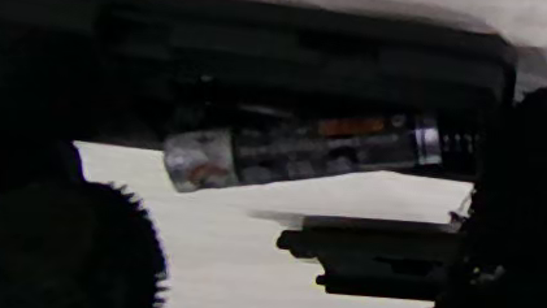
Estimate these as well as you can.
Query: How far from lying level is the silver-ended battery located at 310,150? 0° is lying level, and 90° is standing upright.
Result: 11 degrees
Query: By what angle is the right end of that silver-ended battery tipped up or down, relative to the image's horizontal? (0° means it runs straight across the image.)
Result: 5 degrees up
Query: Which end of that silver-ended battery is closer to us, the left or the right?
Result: the right end
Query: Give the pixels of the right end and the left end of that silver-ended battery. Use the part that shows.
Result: 440,138 and 164,164
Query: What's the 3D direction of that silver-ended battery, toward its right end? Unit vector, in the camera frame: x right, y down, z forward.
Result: x=0.94, y=-0.11, z=-0.32
